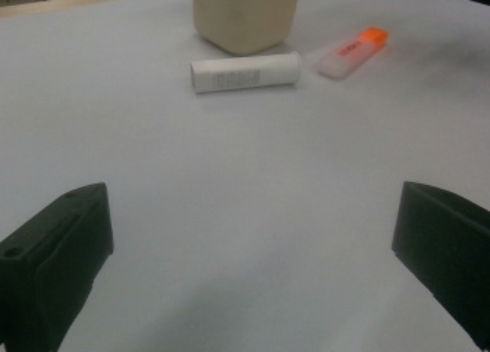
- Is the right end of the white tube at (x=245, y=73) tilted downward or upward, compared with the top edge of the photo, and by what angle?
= Up by 5°
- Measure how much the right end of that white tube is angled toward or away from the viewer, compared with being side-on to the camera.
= Away by 16°
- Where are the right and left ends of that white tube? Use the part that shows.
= (x=300, y=68) and (x=192, y=78)
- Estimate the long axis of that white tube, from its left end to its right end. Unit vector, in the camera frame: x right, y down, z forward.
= x=0.96, y=-0.14, z=0.23
